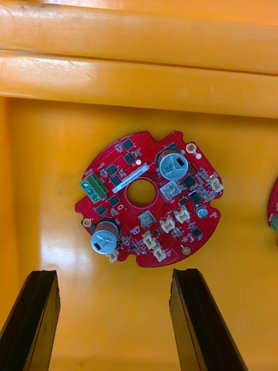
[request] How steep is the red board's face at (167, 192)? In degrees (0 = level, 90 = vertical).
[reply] 6 degrees
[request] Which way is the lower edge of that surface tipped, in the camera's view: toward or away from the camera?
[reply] away
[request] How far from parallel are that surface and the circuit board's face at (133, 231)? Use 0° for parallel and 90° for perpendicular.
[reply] 1 degree
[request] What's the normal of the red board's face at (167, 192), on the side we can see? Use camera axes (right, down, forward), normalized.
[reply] [0.00, 0.35, -0.94]
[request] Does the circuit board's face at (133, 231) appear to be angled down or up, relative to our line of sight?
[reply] down
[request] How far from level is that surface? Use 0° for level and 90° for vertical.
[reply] 6 degrees
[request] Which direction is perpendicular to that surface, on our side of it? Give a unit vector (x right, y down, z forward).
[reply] [0.02, 0.35, -0.94]
